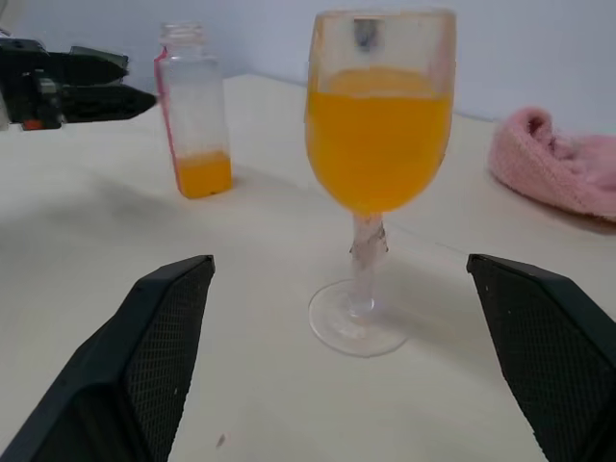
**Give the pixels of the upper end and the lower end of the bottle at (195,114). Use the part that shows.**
(179,22) and (209,196)

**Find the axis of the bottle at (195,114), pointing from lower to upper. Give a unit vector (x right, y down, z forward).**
[-0.07, -0.92, -0.39]

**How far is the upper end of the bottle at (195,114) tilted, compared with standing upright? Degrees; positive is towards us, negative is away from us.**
-12

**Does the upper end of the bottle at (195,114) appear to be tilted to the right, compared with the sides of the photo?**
no

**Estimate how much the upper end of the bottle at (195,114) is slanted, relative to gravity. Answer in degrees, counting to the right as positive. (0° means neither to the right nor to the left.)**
-1

